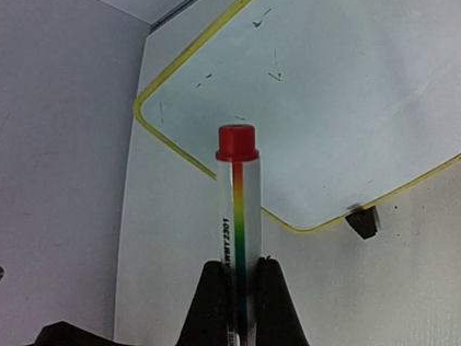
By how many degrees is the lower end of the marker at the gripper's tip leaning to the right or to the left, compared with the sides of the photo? 0 deg
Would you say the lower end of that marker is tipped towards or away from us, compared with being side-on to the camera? away
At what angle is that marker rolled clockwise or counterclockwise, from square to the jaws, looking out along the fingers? 0 deg
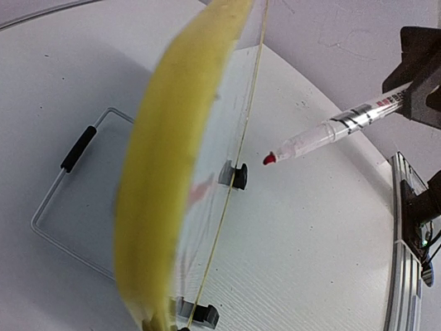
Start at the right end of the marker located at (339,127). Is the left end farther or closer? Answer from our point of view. closer
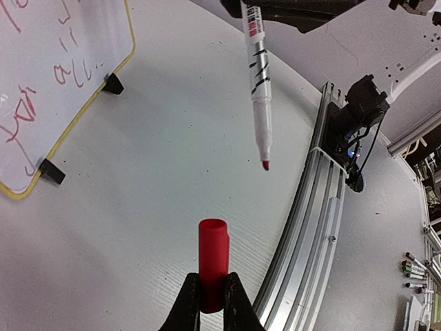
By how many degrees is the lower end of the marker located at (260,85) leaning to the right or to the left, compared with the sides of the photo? 6 deg right
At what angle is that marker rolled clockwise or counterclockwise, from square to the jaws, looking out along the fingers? 4 deg CCW
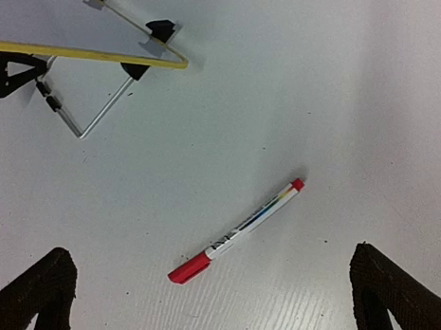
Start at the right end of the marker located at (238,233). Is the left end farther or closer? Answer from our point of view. farther
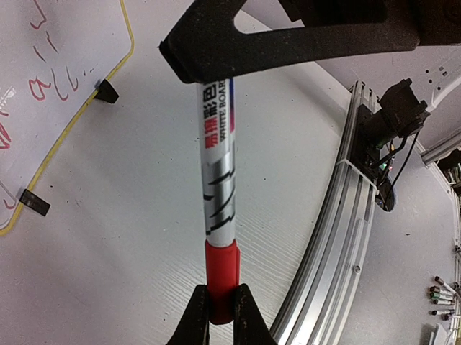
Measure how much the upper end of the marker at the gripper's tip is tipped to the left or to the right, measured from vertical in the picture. 2 deg left
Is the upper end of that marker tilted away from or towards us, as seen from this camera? towards
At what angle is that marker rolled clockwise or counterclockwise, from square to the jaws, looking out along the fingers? 1 deg CCW
